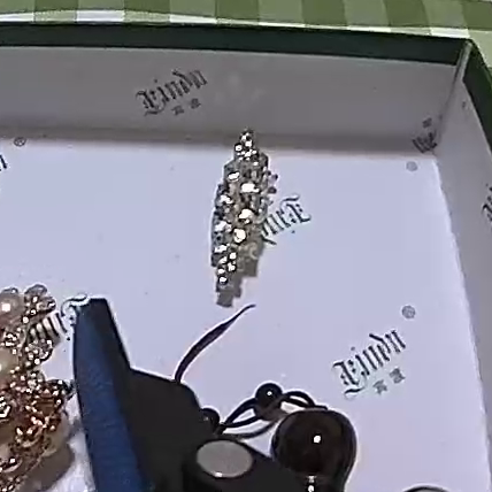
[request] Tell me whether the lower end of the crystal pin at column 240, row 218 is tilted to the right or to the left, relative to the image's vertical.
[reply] to the left
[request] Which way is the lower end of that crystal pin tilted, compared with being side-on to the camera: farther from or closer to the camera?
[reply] closer to the camera
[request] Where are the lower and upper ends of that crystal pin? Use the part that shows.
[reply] column 225, row 305 and column 252, row 131
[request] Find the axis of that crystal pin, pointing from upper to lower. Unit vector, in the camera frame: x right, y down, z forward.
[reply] (-0.13, 0.87, -0.47)
